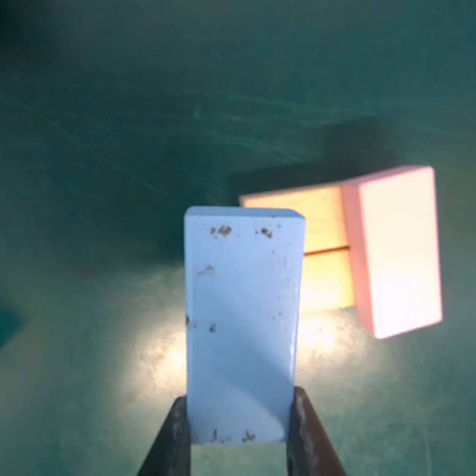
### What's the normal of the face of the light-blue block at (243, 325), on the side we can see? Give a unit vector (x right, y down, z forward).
(0.04, 0.19, -0.98)

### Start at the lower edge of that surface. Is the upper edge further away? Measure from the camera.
no

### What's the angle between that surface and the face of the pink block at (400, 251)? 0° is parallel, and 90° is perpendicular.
5°

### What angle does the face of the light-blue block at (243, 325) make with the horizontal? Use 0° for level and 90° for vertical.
6°

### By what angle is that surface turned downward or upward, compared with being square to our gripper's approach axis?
18° up

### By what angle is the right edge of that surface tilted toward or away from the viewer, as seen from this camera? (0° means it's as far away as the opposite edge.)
4° away

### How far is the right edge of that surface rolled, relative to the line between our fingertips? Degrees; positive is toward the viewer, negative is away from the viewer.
-1

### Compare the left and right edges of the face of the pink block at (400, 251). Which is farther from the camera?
right

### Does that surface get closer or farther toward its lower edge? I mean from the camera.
farther

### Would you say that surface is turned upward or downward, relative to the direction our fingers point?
up

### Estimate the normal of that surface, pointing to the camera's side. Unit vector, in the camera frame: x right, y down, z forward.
(0.12, 0.23, -0.96)

